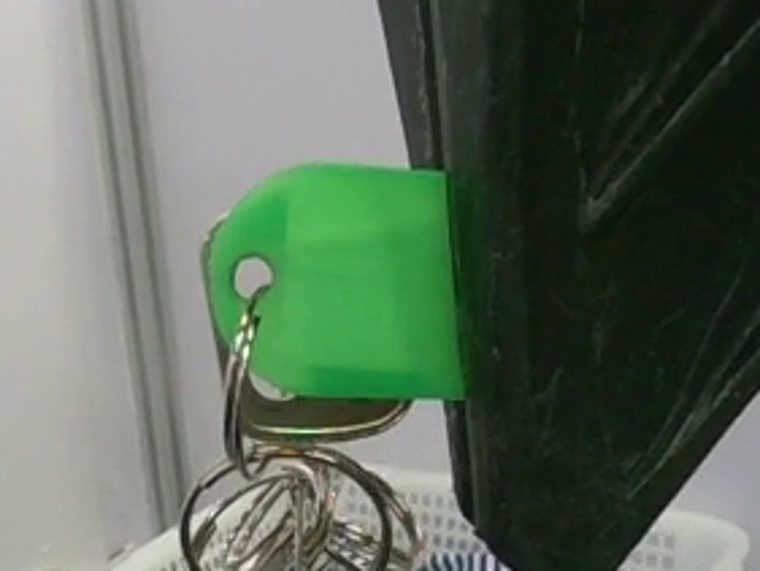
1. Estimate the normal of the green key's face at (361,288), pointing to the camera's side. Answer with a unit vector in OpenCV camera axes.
[0.26, 0.03, -0.96]
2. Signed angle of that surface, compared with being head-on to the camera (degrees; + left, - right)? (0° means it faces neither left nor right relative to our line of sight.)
-14
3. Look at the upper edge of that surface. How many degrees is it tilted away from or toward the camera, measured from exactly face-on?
2° toward.
